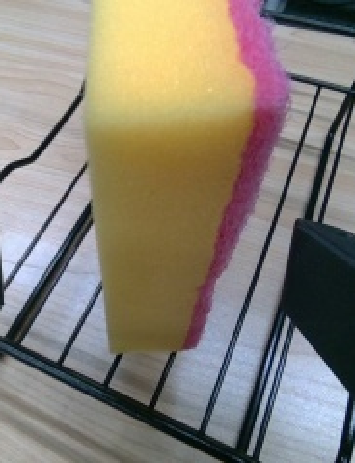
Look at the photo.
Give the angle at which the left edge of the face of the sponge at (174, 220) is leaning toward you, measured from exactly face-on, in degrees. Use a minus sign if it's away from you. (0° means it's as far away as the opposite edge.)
3
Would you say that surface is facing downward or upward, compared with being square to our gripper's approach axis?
Down.
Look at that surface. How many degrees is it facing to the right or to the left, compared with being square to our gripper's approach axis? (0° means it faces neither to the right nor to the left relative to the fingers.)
4° left.
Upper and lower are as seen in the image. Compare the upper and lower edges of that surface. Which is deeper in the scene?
Lower.
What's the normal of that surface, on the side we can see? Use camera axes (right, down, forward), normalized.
[0.04, 0.83, -0.56]
